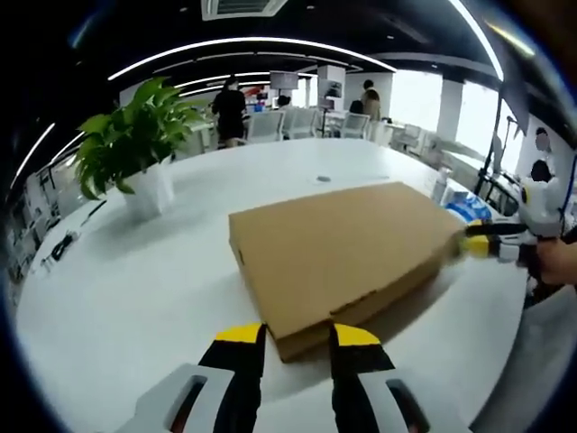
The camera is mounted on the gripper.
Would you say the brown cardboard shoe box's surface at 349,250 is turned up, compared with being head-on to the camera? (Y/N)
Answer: Y
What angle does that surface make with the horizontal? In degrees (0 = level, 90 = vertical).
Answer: 5 deg
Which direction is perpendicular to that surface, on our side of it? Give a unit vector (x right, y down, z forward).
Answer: [0.05, -0.79, -0.62]
